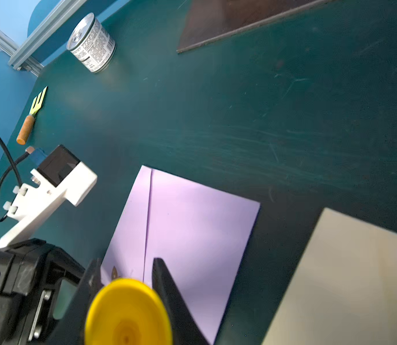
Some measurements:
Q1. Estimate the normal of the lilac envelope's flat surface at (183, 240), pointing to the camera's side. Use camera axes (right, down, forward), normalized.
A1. (-0.33, -0.37, -0.87)

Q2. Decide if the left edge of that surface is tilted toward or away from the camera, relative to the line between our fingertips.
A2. away from the camera

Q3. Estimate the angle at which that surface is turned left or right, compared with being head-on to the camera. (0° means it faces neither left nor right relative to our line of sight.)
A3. left by 23 deg

